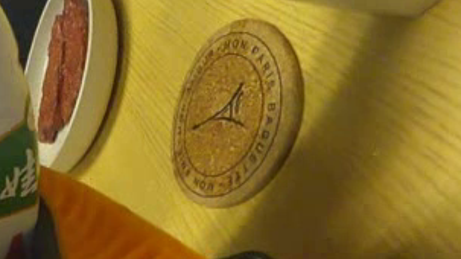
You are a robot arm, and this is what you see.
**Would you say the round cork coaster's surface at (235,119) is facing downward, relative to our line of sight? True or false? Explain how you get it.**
Normal (right, down, forward): [-0.83, -0.11, -0.54]
Result: False

